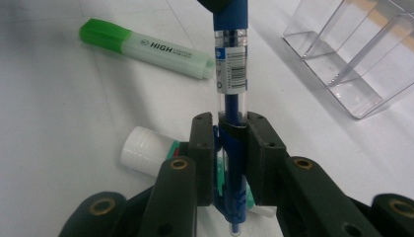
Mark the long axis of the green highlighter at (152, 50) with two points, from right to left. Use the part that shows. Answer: (212, 69) and (79, 26)
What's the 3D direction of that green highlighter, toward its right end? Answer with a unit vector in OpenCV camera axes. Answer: [0.95, 0.31, -0.01]
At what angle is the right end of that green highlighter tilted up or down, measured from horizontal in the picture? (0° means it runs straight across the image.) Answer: Down by 18 degrees
